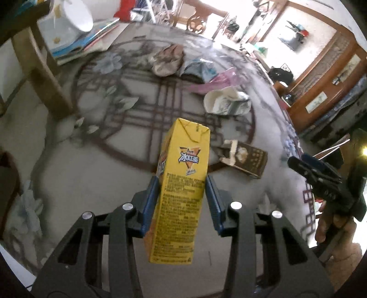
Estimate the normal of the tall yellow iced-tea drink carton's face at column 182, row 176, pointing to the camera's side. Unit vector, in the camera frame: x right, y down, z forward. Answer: x=0.30, y=-0.31, z=-0.90
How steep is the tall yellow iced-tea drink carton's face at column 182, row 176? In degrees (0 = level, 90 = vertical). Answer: 7 degrees
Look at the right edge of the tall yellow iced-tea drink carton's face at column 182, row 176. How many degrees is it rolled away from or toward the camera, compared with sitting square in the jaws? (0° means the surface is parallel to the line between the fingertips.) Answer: away by 16 degrees
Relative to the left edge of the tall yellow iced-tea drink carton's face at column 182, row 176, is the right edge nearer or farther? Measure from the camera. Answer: farther
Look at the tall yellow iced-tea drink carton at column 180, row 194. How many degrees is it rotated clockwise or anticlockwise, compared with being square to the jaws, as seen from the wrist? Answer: clockwise by 11 degrees
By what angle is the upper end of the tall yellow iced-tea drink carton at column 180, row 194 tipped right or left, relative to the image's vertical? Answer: right by 10 degrees
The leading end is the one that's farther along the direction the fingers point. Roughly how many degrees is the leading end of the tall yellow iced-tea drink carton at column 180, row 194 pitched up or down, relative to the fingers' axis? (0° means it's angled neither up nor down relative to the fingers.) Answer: up by 53 degrees
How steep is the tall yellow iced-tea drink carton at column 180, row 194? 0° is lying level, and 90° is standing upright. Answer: 9 degrees
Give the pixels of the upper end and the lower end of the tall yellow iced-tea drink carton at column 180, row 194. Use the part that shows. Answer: column 192, row 120 and column 167, row 266
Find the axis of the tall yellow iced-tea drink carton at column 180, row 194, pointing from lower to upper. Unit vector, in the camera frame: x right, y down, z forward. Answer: x=0.16, y=-0.93, z=0.34
